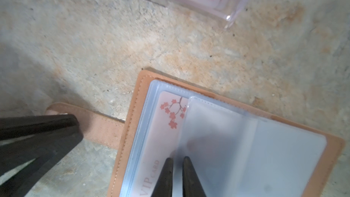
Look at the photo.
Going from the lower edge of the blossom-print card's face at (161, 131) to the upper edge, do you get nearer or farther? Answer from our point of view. Nearer.
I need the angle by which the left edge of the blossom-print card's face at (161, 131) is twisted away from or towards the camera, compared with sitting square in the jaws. 1 deg away from the camera.
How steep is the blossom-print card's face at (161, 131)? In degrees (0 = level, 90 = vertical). 6 deg.
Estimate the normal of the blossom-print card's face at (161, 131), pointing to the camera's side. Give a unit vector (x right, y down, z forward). (-0.03, 0.08, -1.00)
